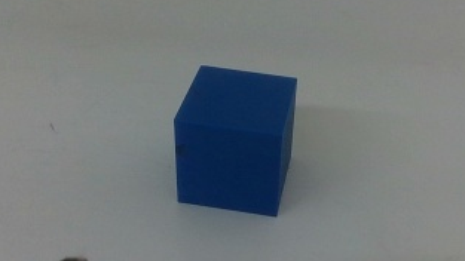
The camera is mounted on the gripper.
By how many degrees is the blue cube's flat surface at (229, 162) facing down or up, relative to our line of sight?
40° down
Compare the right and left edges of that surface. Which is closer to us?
right
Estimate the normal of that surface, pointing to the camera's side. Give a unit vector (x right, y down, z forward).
[-0.21, 0.59, -0.78]
